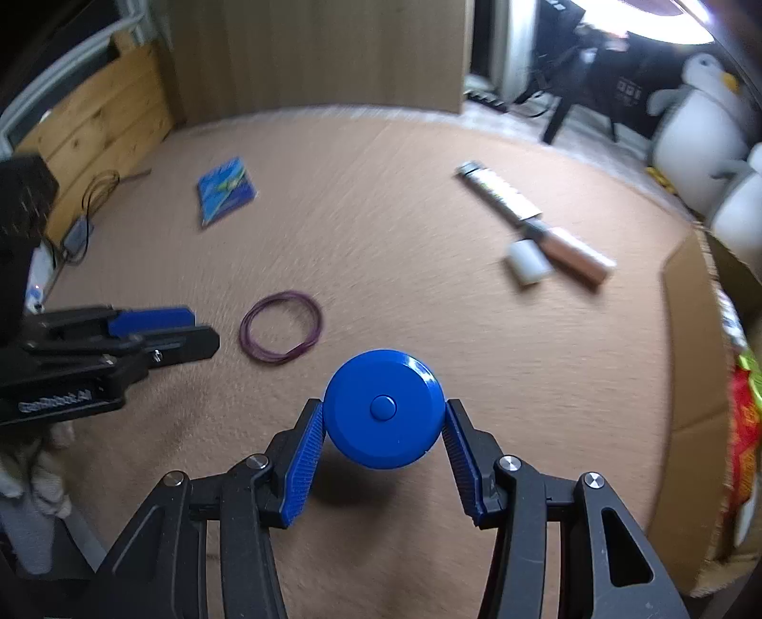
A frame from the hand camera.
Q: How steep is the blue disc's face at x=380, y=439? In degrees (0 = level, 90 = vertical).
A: 7°.
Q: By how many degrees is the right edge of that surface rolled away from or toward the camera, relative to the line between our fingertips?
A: Toward by 3°.
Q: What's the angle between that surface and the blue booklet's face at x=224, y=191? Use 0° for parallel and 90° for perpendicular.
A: 5°.
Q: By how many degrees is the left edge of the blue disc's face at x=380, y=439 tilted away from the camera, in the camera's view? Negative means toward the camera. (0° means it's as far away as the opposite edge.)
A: 3
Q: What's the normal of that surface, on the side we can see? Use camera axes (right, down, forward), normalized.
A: [-0.06, -0.39, -0.92]
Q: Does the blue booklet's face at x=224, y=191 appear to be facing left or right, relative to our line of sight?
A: Left.
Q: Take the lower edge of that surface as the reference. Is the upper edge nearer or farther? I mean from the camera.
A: Farther.
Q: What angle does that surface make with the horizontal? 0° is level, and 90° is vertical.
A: 2°.
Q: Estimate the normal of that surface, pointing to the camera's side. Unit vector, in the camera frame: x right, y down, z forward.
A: [-0.08, -0.47, -0.88]
